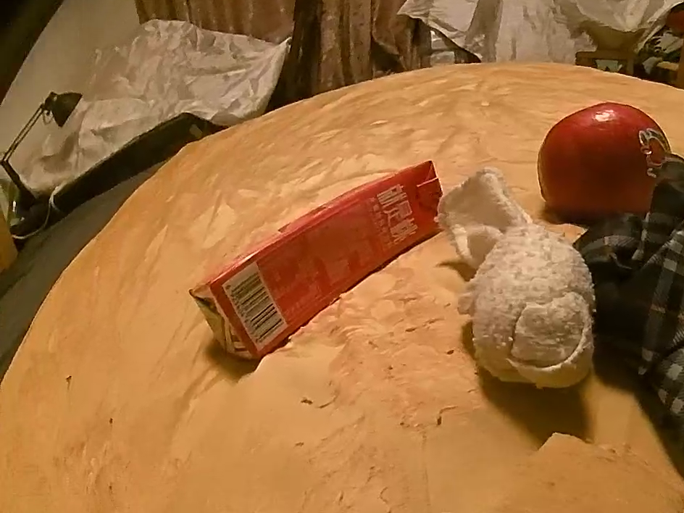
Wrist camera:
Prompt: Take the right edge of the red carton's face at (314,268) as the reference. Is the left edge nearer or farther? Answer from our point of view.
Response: nearer

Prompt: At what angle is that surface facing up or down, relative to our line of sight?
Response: 2 degrees up

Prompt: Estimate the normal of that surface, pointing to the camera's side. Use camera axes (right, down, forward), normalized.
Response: [0.44, -0.05, -0.90]

